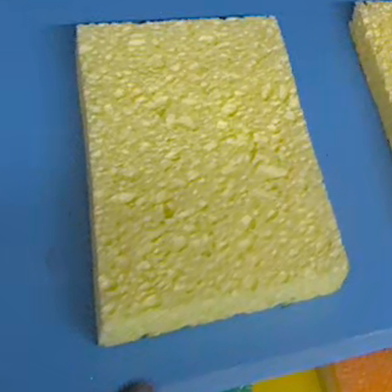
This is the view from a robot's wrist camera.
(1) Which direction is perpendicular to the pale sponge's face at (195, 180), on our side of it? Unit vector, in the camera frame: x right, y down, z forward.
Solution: x=0.08, y=-0.60, z=-0.80
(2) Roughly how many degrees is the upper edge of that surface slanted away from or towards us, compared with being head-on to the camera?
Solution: 38 degrees away.
